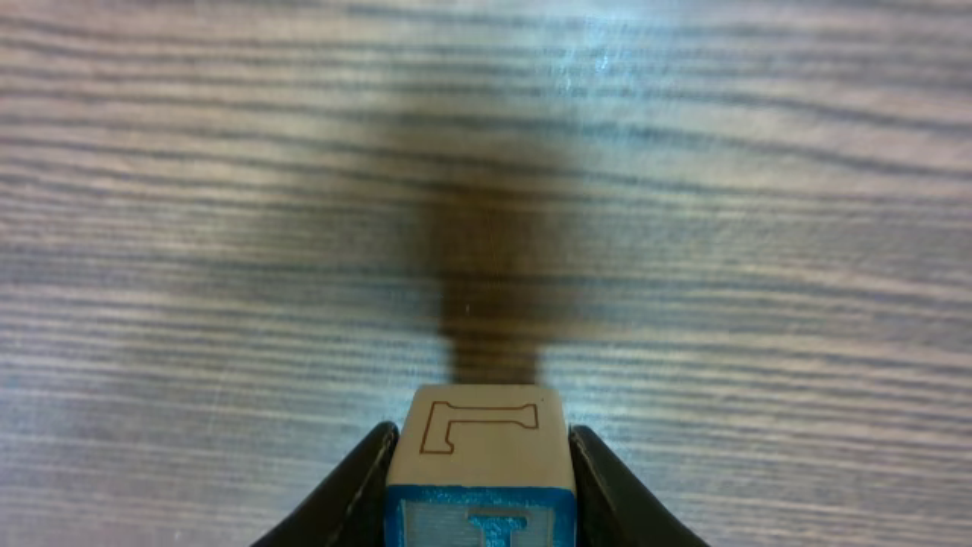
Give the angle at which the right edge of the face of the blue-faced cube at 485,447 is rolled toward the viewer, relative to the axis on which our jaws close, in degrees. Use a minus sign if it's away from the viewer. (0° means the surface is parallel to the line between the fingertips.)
0
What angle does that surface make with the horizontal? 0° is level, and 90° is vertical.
86 degrees.
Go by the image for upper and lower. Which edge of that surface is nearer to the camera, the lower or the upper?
Lower.
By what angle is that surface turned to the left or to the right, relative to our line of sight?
Right by 1 degree.
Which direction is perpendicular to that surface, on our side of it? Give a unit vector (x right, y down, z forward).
x=0.01, y=-0.95, z=-0.30
